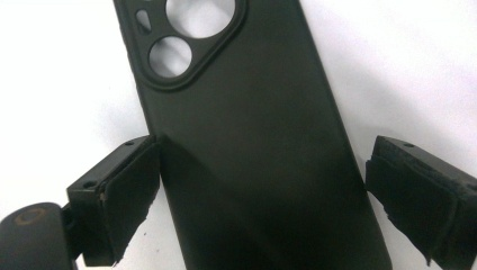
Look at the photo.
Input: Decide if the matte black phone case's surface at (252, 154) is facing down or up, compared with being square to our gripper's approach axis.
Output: Up.
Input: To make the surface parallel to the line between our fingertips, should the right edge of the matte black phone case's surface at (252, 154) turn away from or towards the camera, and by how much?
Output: Turn it 2° away from the camera.
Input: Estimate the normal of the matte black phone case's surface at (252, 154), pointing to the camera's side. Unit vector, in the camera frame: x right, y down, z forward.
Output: (-0.03, 0.00, -1.00)
